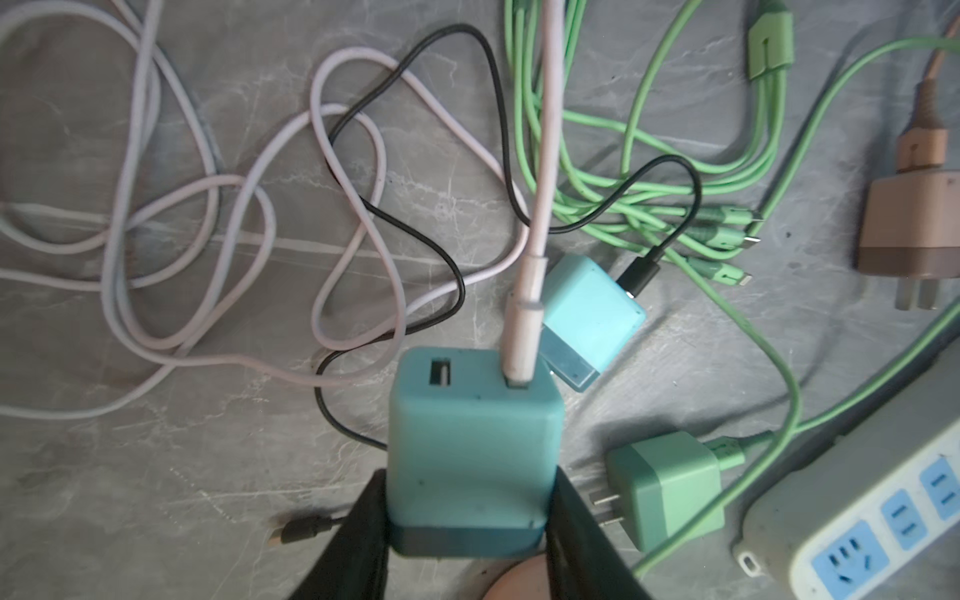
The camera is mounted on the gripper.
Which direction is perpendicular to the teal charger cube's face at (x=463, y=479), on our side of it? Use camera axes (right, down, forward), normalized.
(0.08, 0.25, -0.97)
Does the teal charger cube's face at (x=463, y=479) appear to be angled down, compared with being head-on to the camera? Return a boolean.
true
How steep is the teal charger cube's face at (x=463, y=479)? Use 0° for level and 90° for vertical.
5°
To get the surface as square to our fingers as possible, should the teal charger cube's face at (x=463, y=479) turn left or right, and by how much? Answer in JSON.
{"turn": "left", "degrees": 2}
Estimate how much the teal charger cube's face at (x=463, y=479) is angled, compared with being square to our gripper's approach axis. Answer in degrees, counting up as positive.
13
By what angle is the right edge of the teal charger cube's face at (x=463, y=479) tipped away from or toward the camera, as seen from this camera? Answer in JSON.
{"direction": "away", "degrees": 2}
